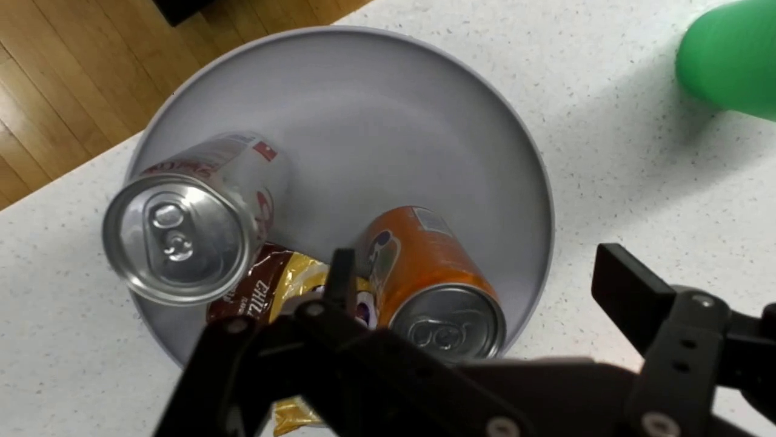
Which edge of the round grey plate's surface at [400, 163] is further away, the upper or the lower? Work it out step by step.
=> Normal (right, down, forward): [0.07, 0.34, -0.94]
Result: Lower
